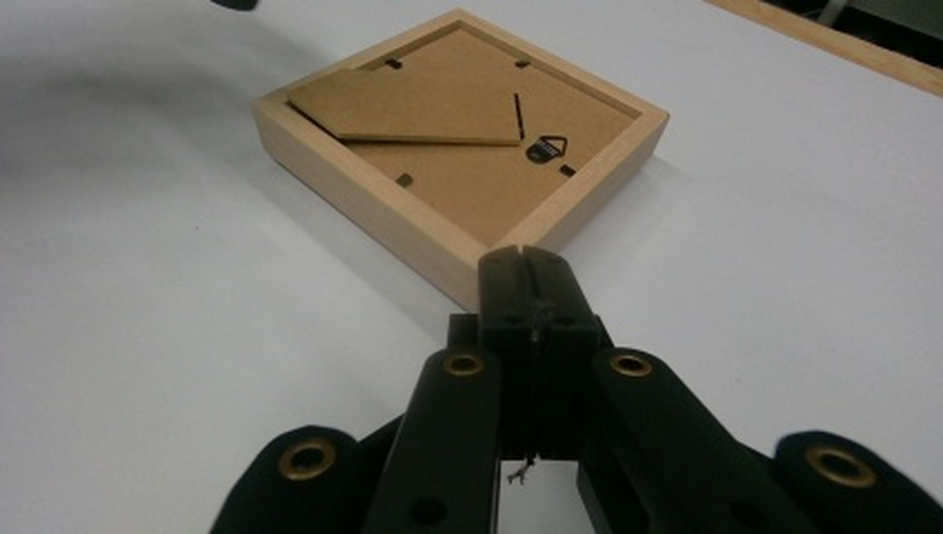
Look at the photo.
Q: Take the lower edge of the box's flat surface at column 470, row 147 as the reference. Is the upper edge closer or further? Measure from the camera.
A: Further.
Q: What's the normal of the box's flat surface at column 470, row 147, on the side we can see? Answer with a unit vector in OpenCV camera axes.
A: x=0.15, y=-0.58, z=-0.80
